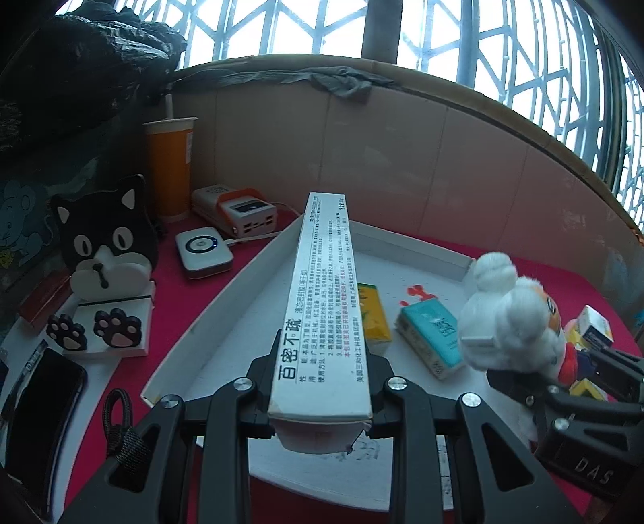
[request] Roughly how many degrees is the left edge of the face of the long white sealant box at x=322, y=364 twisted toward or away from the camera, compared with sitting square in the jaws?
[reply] toward the camera by 1 deg
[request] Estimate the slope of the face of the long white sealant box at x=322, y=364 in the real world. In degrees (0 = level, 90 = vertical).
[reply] 9 deg
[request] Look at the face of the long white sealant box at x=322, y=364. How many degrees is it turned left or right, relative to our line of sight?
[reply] right by 3 deg
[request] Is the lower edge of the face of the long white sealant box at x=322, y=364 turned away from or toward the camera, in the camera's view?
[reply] toward the camera
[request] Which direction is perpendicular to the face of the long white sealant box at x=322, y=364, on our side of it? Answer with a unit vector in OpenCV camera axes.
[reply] [0.04, -0.76, -0.64]
